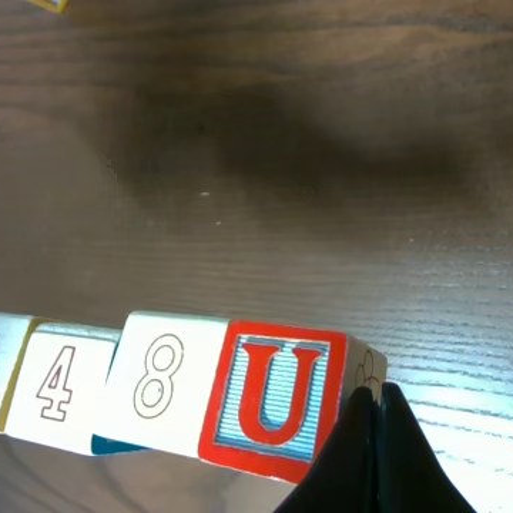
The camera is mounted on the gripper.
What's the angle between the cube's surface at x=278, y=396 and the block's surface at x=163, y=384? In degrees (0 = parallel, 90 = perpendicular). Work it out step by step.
Normal (right, down, forward): [-0.49, -0.35, -0.80]
Other normal: [-0.52, -0.35, -0.78]
Result: 2°
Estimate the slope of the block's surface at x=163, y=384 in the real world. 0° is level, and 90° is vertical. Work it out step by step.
Normal (right, down, forward): [-0.52, -0.35, -0.78]
Up: [-0.61, 0.06, -0.79]
Result: 24°
